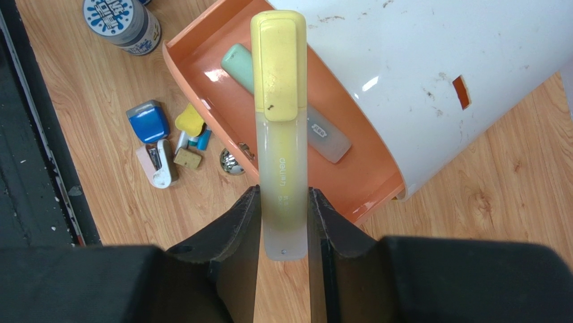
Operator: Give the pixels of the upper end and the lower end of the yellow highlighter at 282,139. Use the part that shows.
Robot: 279,10 and 285,260
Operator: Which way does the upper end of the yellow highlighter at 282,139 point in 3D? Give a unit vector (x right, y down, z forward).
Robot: (-0.02, -0.94, -0.33)
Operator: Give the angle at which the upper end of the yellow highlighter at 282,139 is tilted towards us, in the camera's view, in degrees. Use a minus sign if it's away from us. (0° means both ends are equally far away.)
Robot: 18
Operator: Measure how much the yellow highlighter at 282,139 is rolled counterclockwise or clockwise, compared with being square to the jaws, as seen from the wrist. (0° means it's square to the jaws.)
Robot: counterclockwise by 1 degree
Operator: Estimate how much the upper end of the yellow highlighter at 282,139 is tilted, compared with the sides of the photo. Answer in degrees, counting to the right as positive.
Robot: -1
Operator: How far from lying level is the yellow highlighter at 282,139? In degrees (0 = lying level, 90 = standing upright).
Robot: 16 degrees
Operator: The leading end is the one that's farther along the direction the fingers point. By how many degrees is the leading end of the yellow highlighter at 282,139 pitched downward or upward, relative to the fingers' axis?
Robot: upward by 59 degrees
